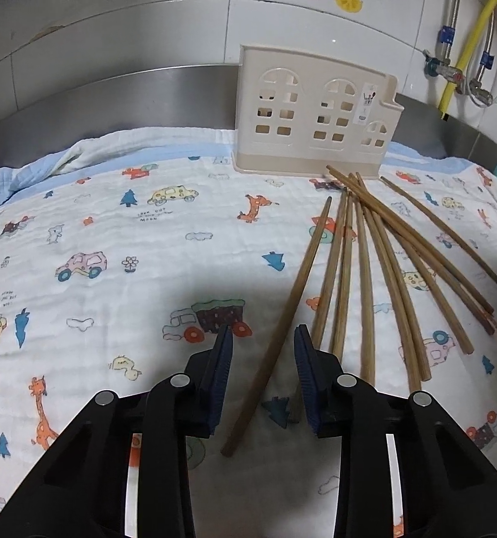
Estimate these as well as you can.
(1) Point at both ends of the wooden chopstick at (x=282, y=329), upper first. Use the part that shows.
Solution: (x=330, y=197) and (x=226, y=456)
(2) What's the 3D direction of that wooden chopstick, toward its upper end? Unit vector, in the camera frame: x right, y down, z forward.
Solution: [0.40, -0.70, 0.60]
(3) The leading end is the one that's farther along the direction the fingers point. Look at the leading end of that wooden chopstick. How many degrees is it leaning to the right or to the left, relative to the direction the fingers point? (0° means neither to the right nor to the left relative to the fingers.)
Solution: Right by 25 degrees.
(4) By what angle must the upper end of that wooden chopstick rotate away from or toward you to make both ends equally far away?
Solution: Turn it toward me by 39 degrees.
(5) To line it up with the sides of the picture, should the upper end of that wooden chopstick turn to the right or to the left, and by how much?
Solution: Turn it left by 22 degrees.
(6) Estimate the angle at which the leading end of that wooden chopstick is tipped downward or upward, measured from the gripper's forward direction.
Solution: Up by 33 degrees.
